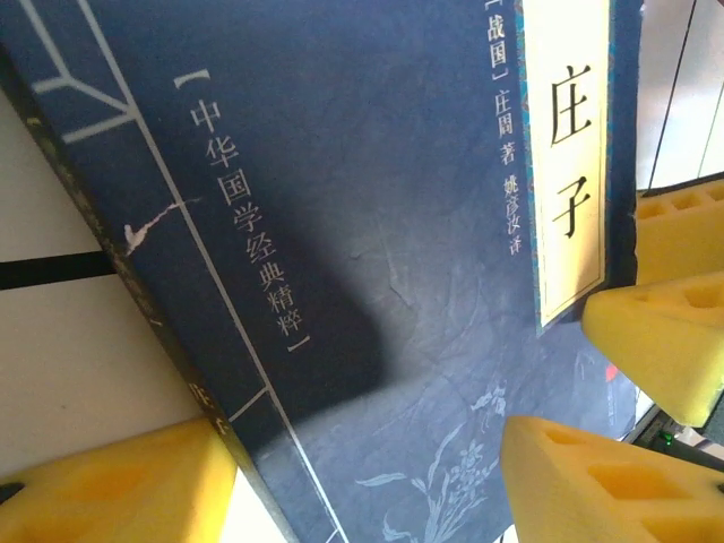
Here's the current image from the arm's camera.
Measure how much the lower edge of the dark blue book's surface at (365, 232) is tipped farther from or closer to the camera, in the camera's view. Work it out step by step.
Normal (right, down, forward): (0.58, 0.29, -0.76)
Result: 16 deg farther

